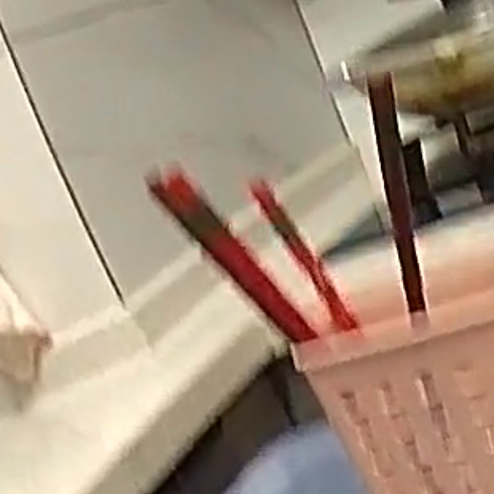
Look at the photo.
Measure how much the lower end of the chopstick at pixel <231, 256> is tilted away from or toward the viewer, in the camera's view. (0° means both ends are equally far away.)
2 deg away
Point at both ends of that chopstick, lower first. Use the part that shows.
<307, 343> and <156, 169>
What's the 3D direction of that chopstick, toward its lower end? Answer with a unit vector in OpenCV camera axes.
(0.66, 0.75, 0.03)
